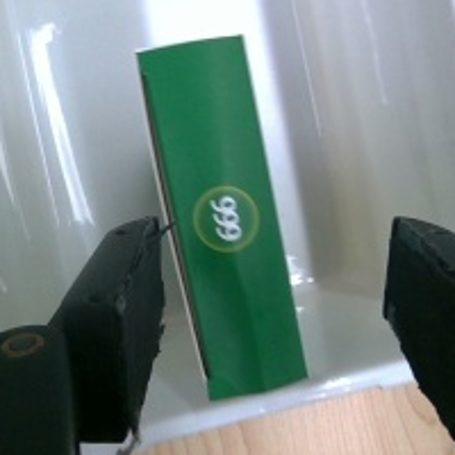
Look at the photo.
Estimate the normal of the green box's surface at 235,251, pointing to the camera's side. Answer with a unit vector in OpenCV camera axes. (0.09, 0.03, -1.00)
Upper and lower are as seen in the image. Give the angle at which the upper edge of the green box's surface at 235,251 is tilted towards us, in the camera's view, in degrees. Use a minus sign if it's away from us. 4
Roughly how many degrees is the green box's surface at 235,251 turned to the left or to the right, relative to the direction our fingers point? 6 deg to the right
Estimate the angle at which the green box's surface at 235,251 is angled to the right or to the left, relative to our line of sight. 6 deg to the right
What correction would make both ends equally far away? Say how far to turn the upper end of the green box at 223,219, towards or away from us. Turn it 1 deg away from us
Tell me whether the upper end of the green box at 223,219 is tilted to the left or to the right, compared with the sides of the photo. To the left
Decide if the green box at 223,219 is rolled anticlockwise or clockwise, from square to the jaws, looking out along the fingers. Anticlockwise
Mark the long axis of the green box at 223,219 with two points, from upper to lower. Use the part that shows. 188,43 and 258,392
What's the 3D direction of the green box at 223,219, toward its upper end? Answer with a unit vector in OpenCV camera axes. (-0.20, -0.98, -0.04)
